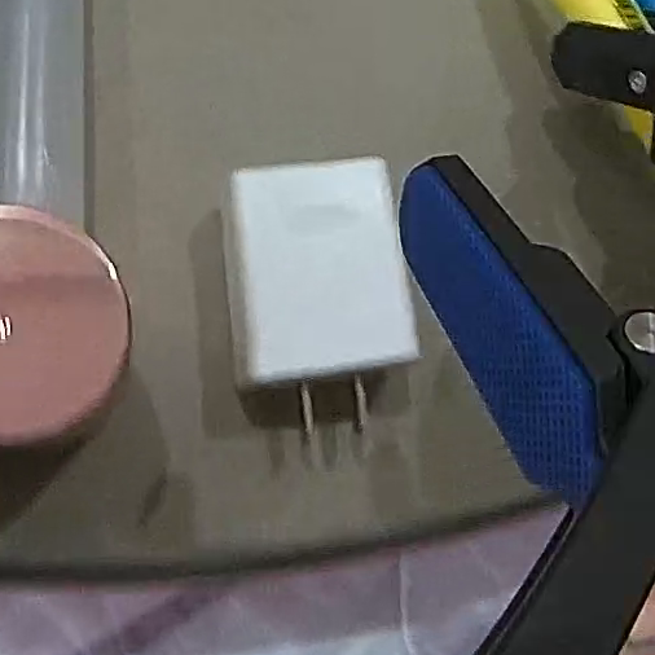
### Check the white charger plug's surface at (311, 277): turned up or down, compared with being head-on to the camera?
Up

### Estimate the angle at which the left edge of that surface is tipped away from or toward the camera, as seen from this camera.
15° toward

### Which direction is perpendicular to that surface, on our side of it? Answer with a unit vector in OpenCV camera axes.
[0.28, -0.17, -0.95]

